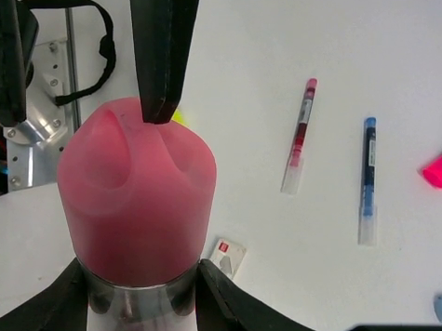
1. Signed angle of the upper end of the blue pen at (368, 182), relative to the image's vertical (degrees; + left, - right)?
-1
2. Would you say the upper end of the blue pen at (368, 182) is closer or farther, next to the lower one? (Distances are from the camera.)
Farther
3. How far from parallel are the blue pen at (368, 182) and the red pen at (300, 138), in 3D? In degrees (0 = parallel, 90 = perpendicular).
8°
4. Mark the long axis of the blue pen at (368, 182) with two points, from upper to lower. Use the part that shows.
(370, 117) and (367, 245)
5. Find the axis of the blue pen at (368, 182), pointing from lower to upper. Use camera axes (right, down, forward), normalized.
(0.09, -0.94, 0.33)
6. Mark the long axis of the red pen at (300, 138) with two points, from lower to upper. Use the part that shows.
(288, 194) and (312, 78)
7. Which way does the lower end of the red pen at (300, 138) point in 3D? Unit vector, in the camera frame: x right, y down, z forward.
(-0.22, 0.92, -0.33)
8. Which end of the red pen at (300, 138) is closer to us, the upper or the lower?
The lower end
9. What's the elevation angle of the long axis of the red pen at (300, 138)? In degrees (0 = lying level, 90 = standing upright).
3°
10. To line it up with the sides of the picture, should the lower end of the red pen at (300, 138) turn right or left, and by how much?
Turn it 12° right
